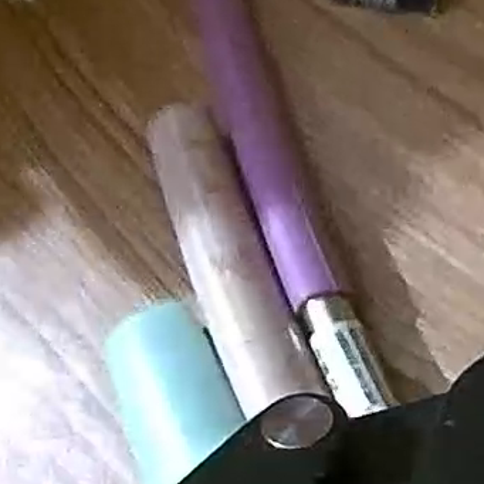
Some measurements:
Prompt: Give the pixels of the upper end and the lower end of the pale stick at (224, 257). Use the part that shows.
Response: (172, 105) and (288, 405)

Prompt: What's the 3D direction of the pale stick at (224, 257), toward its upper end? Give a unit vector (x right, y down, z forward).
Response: x=-0.31, y=-0.80, z=0.51

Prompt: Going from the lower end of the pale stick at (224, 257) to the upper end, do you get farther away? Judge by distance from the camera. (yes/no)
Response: Yes.

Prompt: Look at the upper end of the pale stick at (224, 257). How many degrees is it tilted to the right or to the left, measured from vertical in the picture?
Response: Left by 21 degrees.

